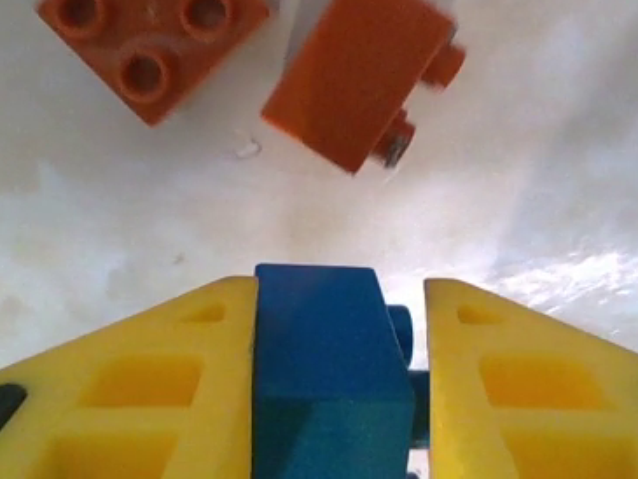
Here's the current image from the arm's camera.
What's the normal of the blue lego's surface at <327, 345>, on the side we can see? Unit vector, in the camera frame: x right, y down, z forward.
x=0.12, y=-0.84, z=-0.53
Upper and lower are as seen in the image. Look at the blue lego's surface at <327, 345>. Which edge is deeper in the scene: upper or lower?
the upper edge
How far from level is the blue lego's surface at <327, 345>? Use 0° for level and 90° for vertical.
78°
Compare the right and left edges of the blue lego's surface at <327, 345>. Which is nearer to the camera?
the left edge
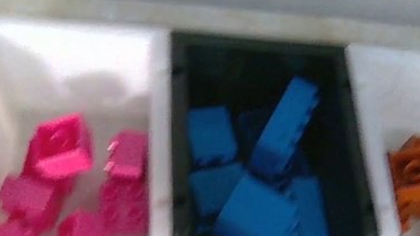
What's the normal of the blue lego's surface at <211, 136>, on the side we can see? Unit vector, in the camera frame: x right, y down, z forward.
x=0.16, y=-0.60, z=-0.78
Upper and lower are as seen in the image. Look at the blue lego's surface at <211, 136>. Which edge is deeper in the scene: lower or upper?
the upper edge
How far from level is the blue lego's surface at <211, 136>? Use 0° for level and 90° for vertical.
1°
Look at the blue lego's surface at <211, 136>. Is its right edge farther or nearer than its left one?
farther
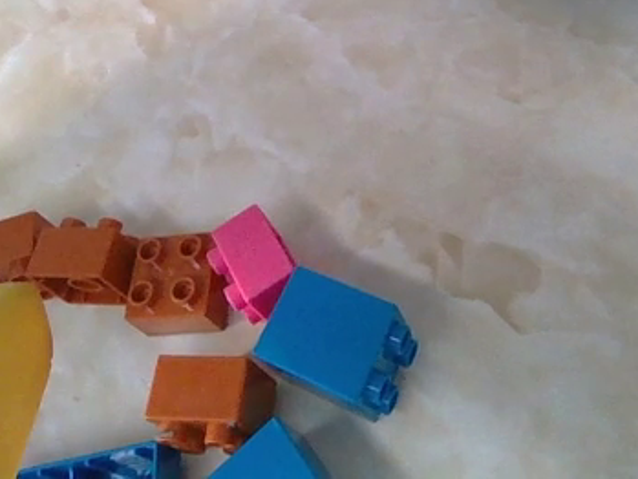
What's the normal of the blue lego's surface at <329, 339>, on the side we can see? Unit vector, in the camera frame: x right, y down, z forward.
x=-0.25, y=-0.40, z=-0.88
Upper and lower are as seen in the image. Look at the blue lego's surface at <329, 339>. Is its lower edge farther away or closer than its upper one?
closer
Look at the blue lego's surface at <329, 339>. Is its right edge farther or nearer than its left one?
nearer
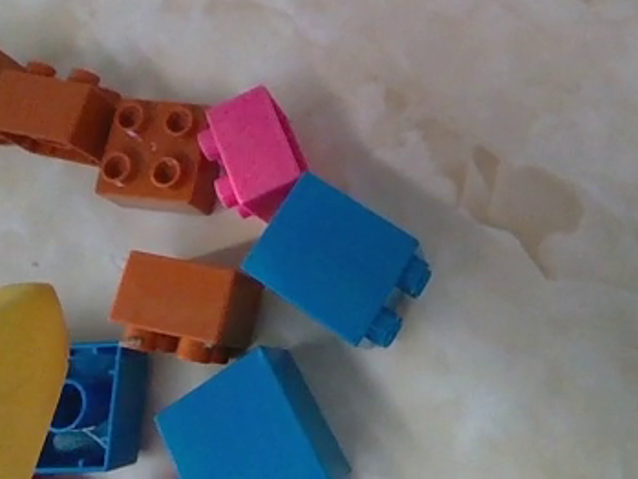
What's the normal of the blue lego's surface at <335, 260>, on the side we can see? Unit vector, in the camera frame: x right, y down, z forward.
x=-0.18, y=-0.17, z=-0.97
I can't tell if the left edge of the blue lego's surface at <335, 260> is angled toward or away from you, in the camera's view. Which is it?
away from me
